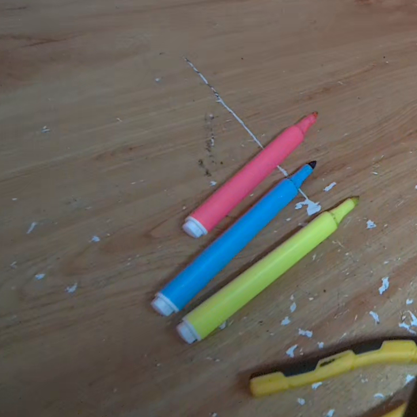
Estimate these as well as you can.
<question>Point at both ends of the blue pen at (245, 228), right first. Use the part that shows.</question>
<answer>(315, 161) and (157, 311)</answer>
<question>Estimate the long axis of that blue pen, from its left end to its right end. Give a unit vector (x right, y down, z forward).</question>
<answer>[0.71, -0.65, 0.28]</answer>
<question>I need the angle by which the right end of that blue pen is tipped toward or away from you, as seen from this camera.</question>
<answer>Away by 18°</answer>
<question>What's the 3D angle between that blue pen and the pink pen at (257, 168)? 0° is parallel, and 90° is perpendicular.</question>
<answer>3°</answer>
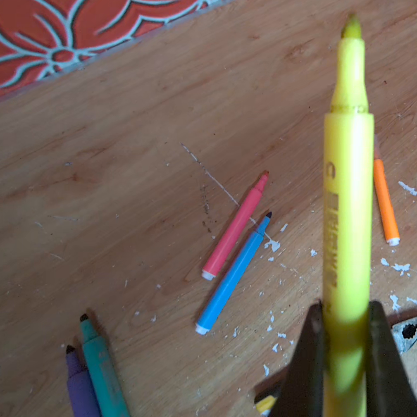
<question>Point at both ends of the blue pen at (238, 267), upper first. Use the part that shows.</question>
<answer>(271, 212) and (199, 333)</answer>
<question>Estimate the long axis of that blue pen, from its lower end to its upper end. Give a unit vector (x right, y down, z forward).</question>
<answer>[0.56, -0.82, 0.10]</answer>
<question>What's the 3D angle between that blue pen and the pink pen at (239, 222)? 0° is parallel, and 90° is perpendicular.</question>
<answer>3°</answer>
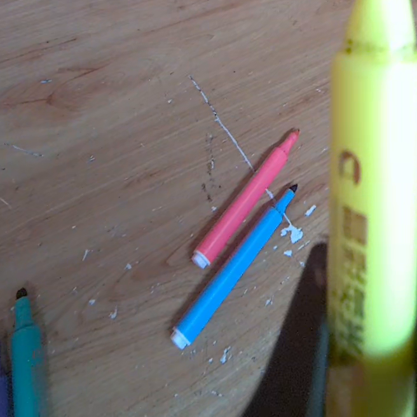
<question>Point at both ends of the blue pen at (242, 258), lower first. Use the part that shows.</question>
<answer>(177, 346) and (296, 185)</answer>
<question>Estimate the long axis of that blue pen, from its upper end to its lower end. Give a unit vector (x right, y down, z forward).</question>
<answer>[-0.67, 0.72, -0.19]</answer>
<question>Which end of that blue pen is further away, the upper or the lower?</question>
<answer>Upper</answer>
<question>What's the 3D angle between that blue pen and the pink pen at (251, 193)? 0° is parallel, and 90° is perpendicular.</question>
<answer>2°</answer>
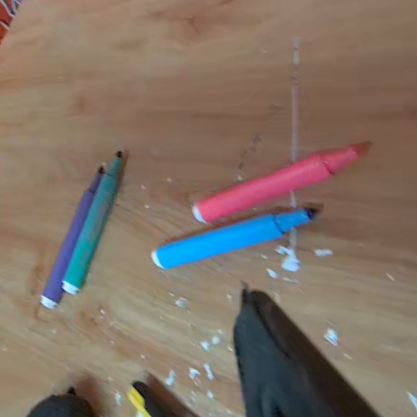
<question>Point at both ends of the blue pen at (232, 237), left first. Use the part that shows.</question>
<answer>(153, 261) and (317, 213)</answer>
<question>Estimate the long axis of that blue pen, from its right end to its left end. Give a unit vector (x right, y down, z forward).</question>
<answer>[-0.87, 0.30, 0.40]</answer>
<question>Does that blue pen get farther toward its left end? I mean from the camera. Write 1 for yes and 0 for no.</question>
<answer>1</answer>
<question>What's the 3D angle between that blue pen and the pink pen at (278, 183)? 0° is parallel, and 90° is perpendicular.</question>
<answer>3°</answer>
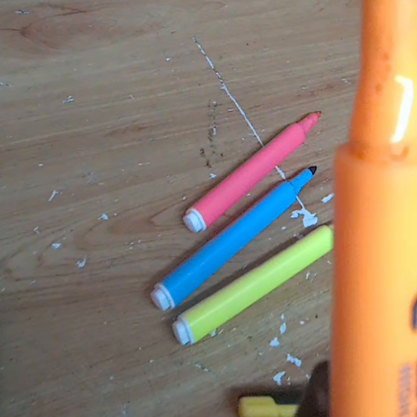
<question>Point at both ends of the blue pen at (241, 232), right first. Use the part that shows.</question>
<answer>(315, 168) and (156, 305)</answer>
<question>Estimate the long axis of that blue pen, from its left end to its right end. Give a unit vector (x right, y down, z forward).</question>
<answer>[0.75, -0.55, 0.36]</answer>
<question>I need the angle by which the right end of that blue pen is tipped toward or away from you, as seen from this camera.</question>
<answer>Away by 23°</answer>
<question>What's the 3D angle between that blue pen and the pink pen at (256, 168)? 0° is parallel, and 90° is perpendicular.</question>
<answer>3°</answer>
